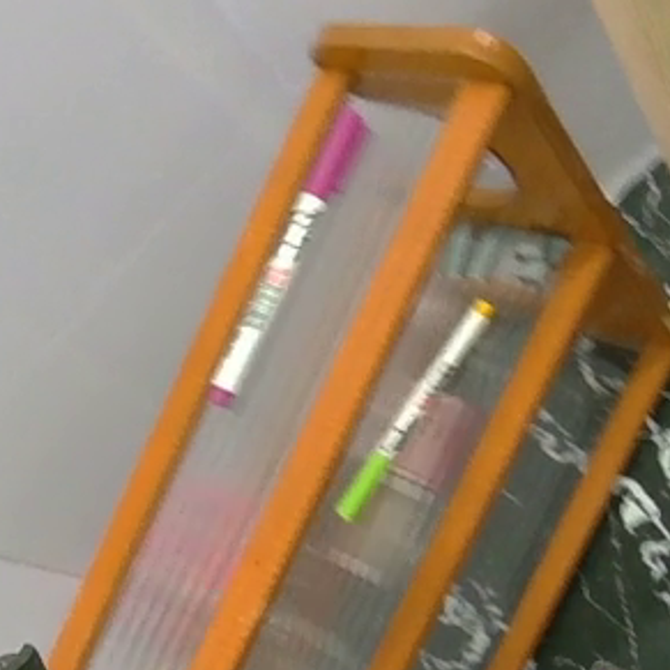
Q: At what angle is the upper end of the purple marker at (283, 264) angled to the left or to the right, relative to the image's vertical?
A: Right by 26°
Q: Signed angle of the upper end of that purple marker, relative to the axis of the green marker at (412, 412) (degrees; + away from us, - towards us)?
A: 9
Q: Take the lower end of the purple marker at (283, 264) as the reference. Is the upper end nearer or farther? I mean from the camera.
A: Farther
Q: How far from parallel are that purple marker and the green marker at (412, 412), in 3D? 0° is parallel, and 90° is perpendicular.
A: 11°
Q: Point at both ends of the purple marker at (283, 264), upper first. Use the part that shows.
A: (357, 112) and (215, 403)
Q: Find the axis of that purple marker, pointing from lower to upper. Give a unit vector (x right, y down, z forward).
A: x=0.44, y=-0.88, z=0.19
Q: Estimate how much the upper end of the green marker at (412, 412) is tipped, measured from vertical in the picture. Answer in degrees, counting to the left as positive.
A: -34
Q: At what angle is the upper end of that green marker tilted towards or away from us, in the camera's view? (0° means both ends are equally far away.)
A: Away by 1°
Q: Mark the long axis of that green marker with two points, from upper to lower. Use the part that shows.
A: (487, 301) and (341, 517)
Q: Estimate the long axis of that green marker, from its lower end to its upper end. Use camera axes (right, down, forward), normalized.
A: x=0.55, y=-0.83, z=0.05
